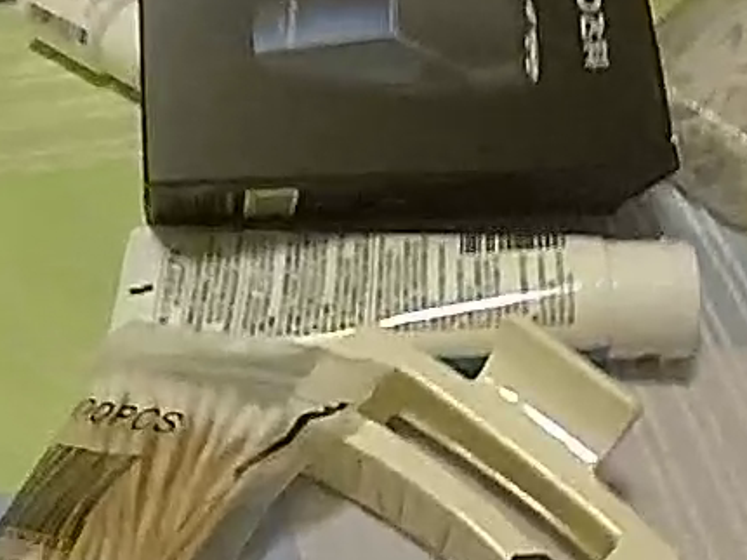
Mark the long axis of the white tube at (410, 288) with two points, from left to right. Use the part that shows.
(116, 280) and (701, 295)

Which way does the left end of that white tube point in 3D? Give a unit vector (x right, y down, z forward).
[-0.98, -0.03, 0.17]

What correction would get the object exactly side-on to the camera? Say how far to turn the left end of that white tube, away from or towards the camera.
turn it 9° towards the camera

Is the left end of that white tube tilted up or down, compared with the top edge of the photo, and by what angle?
1° up

